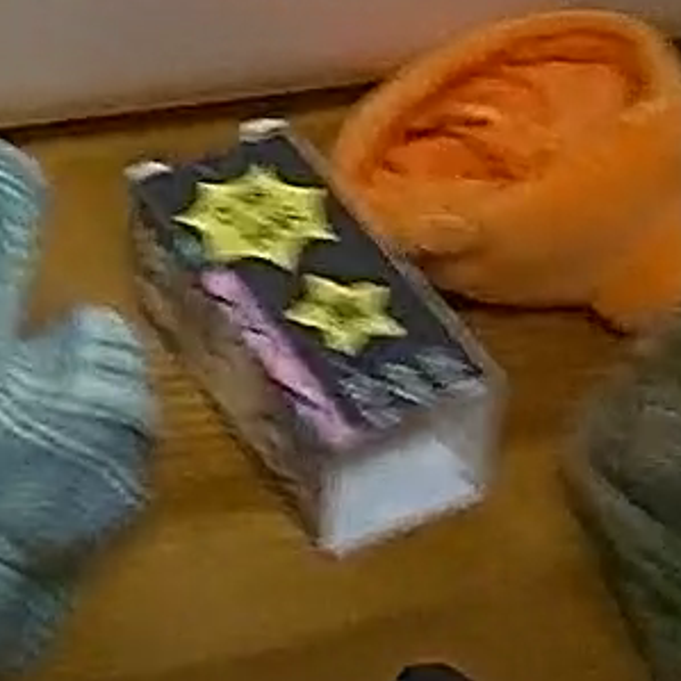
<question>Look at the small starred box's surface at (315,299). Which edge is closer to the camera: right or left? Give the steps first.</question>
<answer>Normal (right, down, forward): [0.12, -0.66, -0.74]
Result: The left edge</answer>
